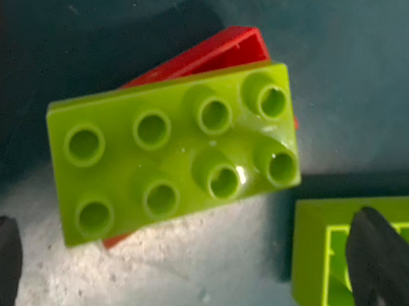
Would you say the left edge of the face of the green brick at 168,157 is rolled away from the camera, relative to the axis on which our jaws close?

No.

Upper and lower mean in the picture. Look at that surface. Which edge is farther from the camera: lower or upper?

The lower edge.

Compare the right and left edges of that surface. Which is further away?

The right edge.

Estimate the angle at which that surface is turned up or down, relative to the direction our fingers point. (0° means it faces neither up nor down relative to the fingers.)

30 degrees up.

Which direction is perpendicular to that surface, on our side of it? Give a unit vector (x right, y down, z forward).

[0.26, 0.28, -0.92]

